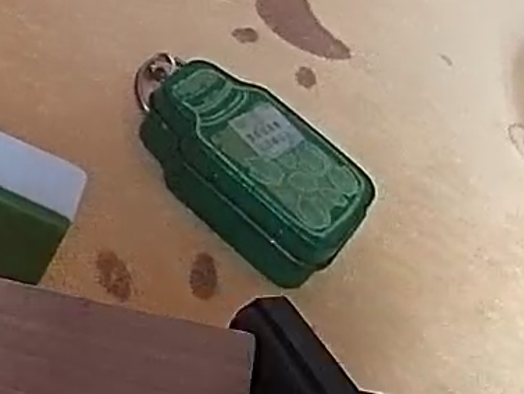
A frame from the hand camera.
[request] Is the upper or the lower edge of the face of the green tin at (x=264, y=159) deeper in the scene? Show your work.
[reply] Normal (right, down, forward): (0.47, -0.63, -0.62)
Result: upper
